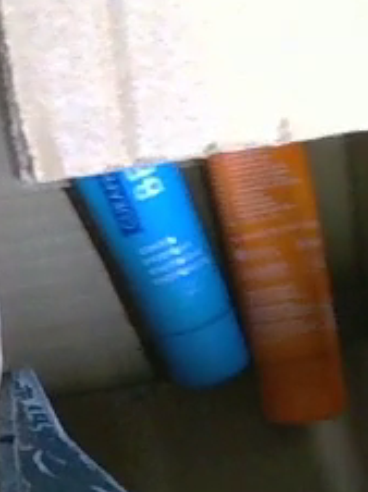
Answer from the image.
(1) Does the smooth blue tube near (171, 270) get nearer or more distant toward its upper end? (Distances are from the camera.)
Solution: nearer
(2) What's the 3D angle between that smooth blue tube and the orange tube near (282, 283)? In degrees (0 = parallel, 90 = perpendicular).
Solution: 11°
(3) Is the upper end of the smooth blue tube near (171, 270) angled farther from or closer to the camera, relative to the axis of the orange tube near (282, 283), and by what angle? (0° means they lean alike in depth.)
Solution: closer to the camera by 8°
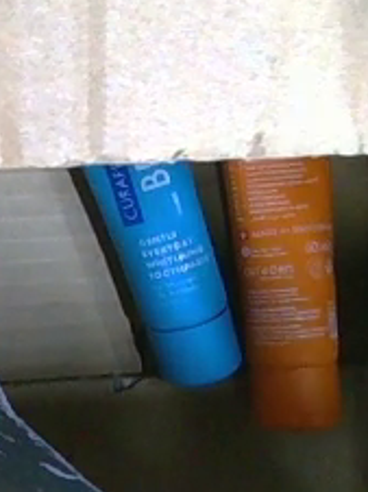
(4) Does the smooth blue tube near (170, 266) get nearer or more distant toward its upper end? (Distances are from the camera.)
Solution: nearer
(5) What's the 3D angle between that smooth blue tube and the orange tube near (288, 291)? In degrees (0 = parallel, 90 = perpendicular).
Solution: 16°
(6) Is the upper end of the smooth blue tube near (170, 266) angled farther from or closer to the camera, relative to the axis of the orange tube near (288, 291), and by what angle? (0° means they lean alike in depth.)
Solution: closer to the camera by 7°
